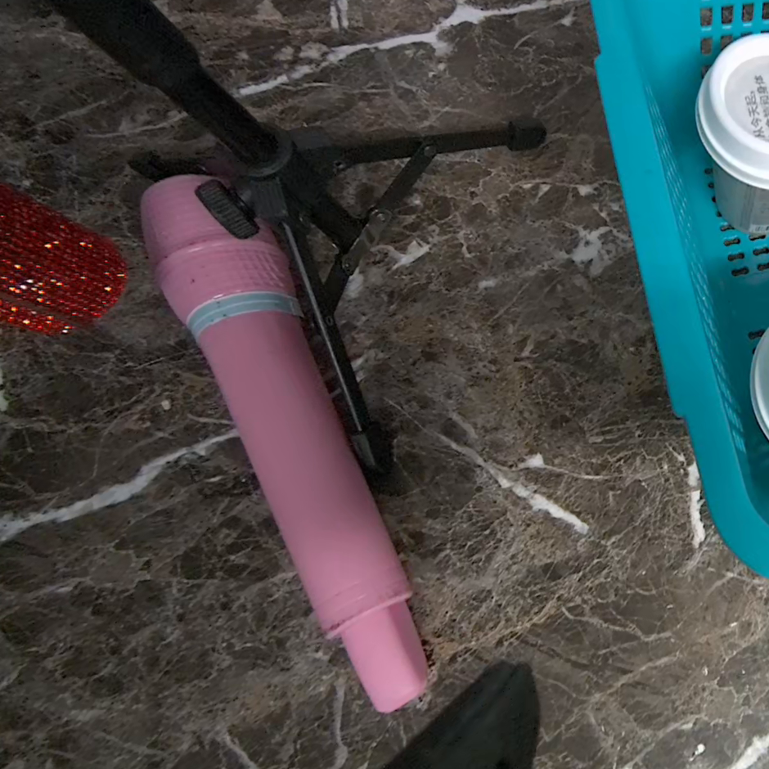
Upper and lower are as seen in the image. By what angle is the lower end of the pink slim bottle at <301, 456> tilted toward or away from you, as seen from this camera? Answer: 18° toward me
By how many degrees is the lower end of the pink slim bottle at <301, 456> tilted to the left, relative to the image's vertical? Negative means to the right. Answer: -24
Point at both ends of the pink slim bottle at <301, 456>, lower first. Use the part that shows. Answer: <411, 699> and <176, 176>
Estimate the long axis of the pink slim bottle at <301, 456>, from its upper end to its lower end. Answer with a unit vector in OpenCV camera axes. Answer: x=0.36, y=0.88, z=-0.32
